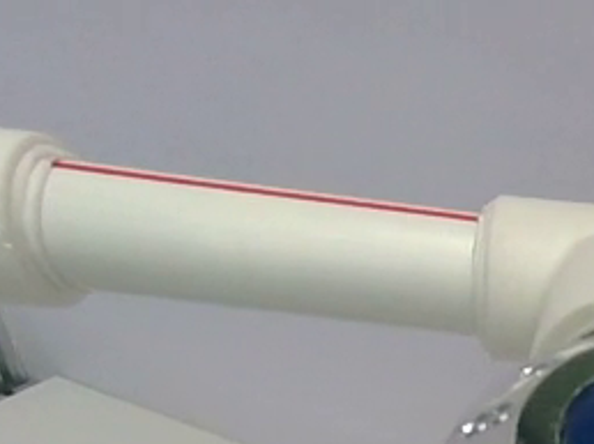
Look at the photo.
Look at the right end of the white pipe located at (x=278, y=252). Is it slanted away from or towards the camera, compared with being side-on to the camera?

Towards the camera.

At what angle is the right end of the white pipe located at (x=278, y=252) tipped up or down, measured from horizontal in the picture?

Down by 7 degrees.

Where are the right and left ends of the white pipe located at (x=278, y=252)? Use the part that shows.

(x=477, y=276) and (x=41, y=222)

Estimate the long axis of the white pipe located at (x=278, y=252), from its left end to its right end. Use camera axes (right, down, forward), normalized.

[0.95, 0.06, -0.30]

